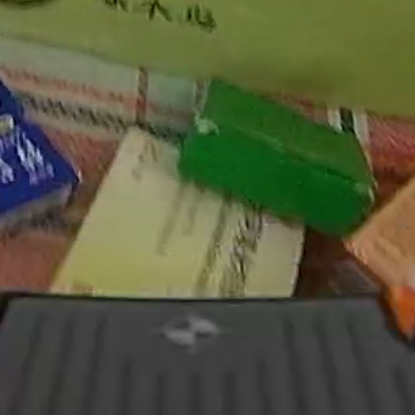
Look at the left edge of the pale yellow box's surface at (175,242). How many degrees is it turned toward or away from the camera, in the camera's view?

toward the camera by 21°

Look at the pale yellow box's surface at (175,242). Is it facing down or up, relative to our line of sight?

up

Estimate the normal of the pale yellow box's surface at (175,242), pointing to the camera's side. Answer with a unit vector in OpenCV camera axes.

[0.32, -0.58, -0.75]

